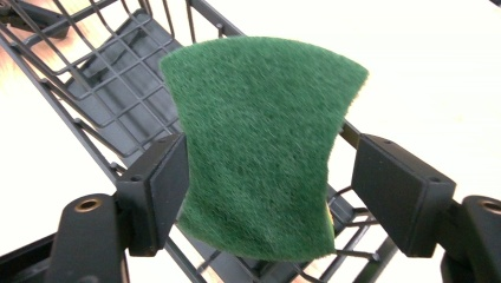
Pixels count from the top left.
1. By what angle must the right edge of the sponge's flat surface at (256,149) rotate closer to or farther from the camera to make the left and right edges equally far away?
Turn it 7° farther from the camera
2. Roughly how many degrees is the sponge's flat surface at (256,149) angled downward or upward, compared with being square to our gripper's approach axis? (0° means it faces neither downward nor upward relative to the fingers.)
0°
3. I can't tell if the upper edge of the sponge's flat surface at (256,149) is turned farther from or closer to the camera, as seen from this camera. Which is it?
Closer
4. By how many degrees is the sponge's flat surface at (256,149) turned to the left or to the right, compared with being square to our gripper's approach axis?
8° left
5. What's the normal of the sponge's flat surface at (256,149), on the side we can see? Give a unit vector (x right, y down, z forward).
(-0.13, 0.31, -0.94)
